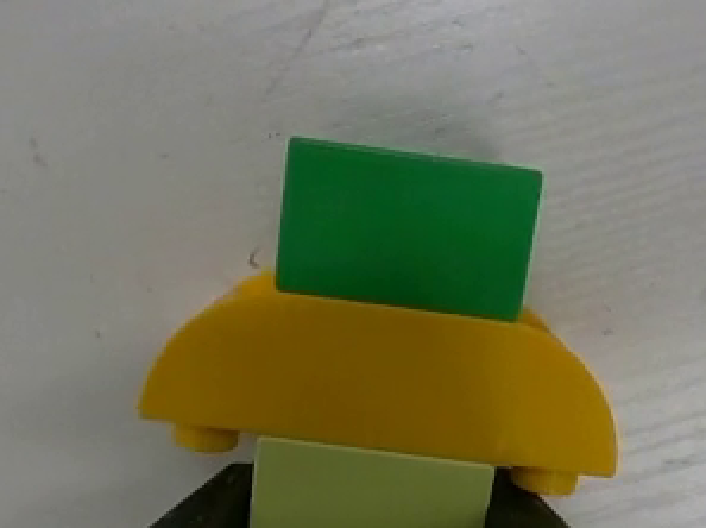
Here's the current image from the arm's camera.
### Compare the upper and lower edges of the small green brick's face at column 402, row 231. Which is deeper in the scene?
lower

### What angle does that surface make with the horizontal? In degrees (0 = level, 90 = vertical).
6 degrees

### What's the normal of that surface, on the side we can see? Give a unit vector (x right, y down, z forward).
x=-0.09, y=0.19, z=-0.98

